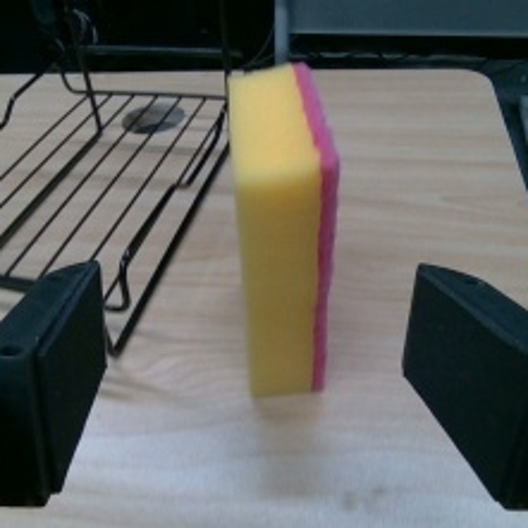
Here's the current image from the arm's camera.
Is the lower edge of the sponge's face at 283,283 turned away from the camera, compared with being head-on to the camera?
yes
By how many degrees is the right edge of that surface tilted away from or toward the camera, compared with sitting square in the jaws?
away by 1 degree
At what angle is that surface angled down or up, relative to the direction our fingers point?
down by 27 degrees
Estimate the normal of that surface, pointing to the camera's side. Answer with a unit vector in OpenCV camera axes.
x=0.08, y=0.69, z=-0.72
